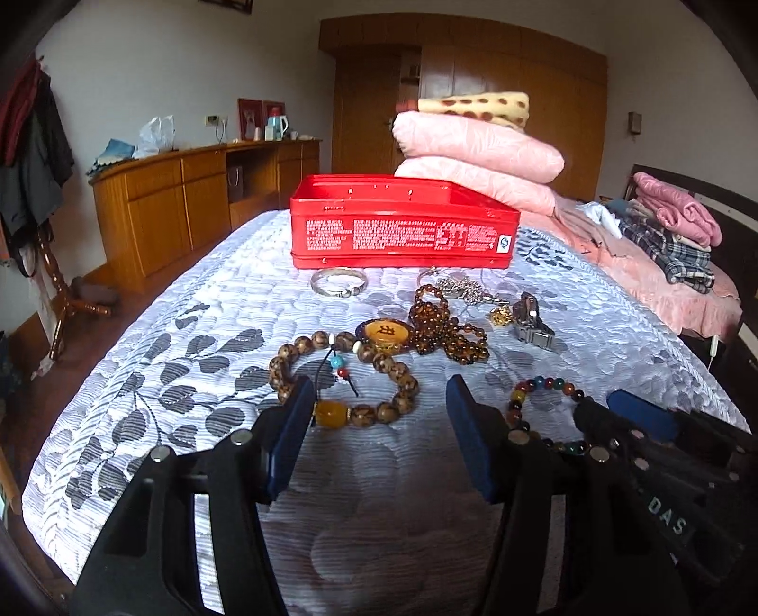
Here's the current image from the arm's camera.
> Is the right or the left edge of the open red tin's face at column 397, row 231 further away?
the right edge
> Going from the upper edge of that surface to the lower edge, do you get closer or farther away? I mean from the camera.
farther away
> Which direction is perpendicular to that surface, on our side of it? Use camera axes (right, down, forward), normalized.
[0.16, 0.52, -0.84]
